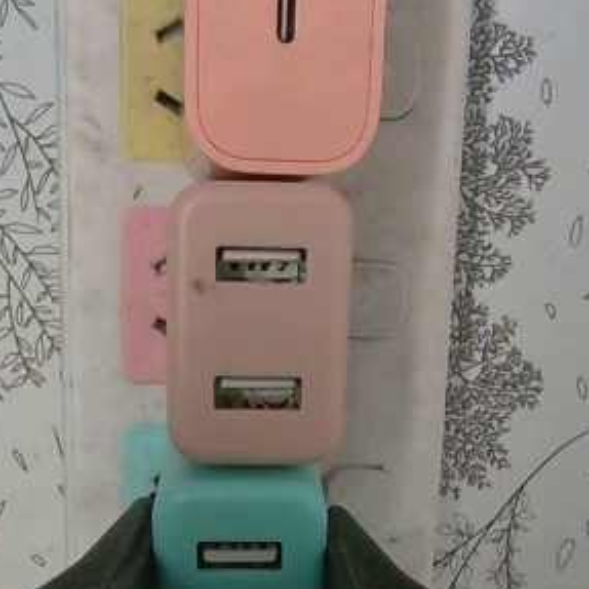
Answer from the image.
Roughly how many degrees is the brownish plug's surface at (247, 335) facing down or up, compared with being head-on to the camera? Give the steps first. Normal (right, down, forward): (0.12, 0.02, -0.99)
Result: 4 deg down
